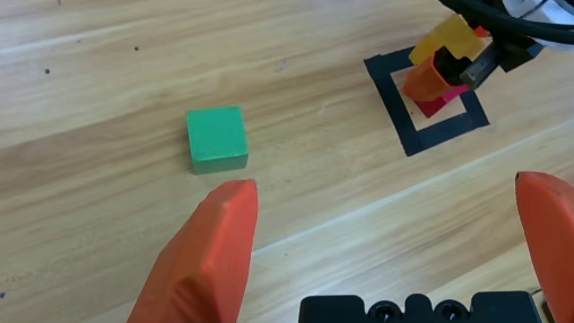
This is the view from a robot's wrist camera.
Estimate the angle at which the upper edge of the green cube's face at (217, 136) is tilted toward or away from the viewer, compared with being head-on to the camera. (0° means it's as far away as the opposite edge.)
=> Away by 18°.
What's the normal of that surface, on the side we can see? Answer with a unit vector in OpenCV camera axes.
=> x=0.14, y=-0.27, z=-0.95
